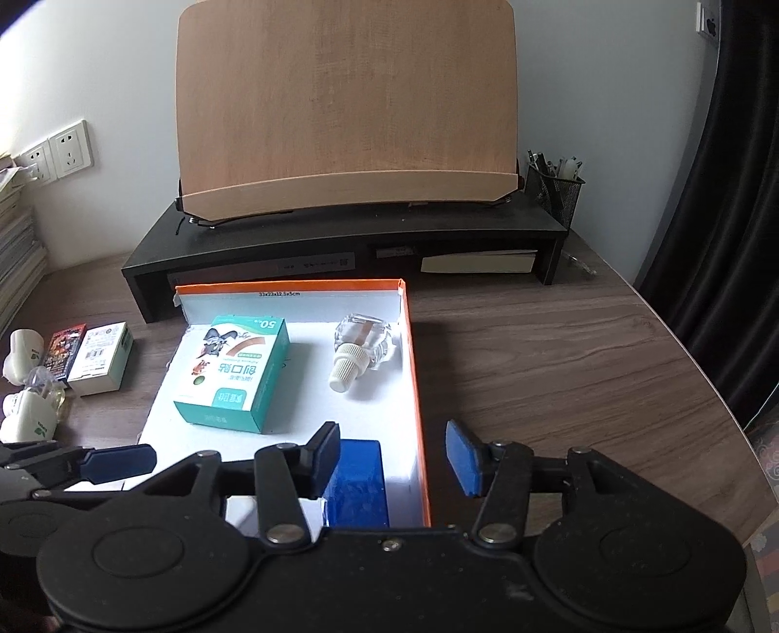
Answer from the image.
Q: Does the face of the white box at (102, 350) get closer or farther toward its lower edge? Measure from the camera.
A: Closer
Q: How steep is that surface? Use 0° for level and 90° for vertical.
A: 2°
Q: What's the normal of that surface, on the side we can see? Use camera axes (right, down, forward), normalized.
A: (0.05, -0.76, -0.65)
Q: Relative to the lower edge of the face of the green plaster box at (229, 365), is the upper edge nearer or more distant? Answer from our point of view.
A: More distant
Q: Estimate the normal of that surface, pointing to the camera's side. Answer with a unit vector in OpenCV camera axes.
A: (0.01, -0.75, -0.66)
